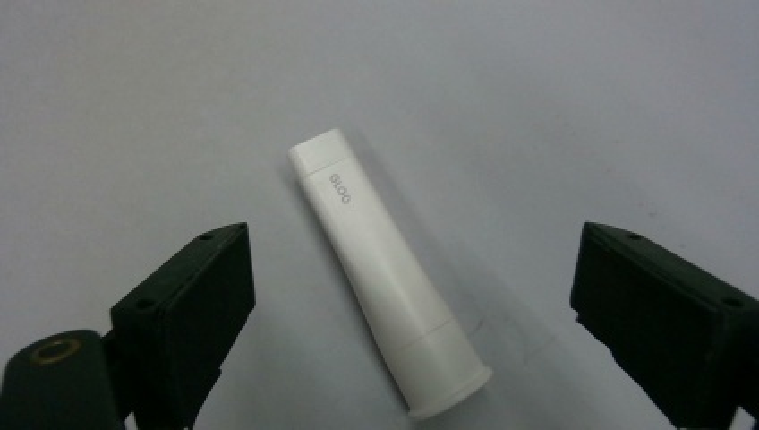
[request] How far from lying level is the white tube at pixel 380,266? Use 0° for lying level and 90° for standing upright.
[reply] 0 deg.
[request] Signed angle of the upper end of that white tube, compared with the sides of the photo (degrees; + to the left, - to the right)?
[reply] 27
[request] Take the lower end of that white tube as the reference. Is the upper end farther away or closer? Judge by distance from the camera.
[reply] Farther away.
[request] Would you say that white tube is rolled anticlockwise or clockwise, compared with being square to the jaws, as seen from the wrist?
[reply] Anticlockwise.
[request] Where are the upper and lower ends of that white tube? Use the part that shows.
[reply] 313,137 and 453,406
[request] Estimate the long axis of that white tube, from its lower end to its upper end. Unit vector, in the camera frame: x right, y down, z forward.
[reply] (-0.46, -0.85, 0.26)
